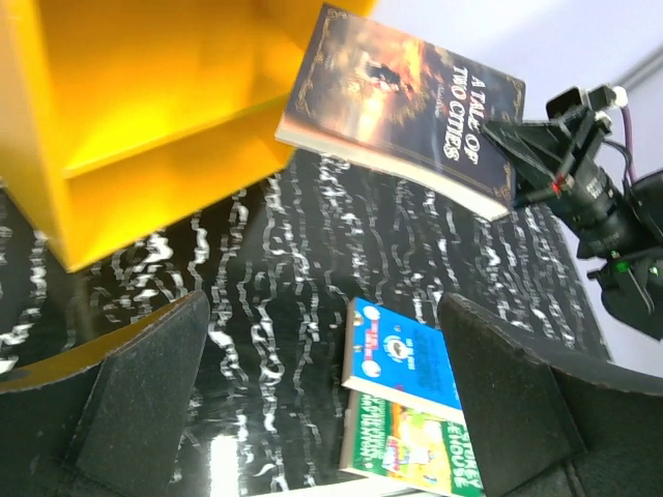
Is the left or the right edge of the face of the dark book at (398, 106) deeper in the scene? the right edge
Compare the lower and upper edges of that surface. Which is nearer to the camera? the lower edge
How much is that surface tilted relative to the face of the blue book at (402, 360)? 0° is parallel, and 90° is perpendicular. 26 deg
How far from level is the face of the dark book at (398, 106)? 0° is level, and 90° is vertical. 12 deg
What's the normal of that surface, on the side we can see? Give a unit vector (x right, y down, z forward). [0.25, -0.36, -0.90]
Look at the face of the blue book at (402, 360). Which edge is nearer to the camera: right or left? the left edge
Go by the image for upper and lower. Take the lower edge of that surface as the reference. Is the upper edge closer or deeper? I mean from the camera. deeper
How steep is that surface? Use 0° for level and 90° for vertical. 15 deg
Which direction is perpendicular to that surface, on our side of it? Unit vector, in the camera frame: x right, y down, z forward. [0.45, -0.64, -0.62]
